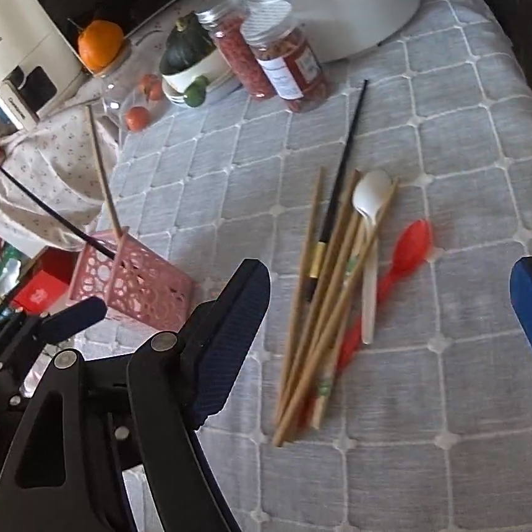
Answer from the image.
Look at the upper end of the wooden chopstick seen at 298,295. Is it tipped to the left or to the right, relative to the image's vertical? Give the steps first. Ends: upper 323,167; lower 279,423
Result: Right.
